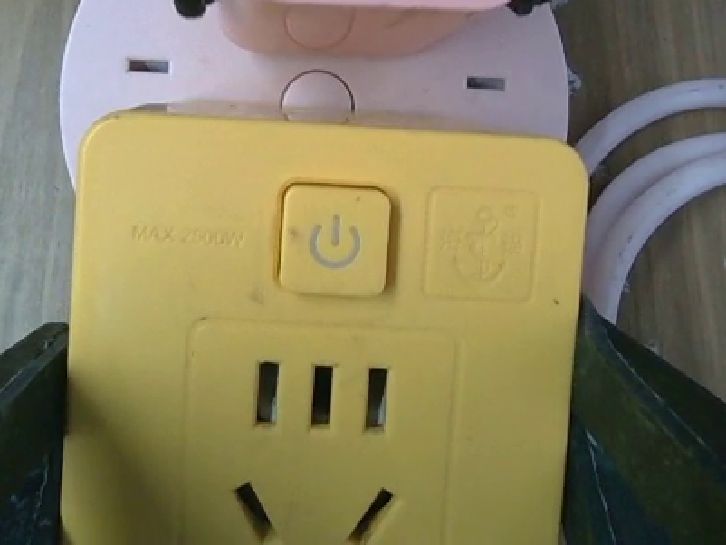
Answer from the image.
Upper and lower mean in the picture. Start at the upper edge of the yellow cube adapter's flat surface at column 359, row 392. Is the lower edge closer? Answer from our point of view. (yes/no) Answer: no
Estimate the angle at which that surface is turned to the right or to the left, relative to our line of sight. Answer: right by 5 degrees
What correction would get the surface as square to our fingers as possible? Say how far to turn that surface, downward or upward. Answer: turn it down by 29 degrees
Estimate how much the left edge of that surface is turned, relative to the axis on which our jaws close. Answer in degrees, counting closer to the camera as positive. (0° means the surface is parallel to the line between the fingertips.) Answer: 1
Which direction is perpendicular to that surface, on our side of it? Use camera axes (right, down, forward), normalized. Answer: x=0.09, y=0.17, z=-0.98
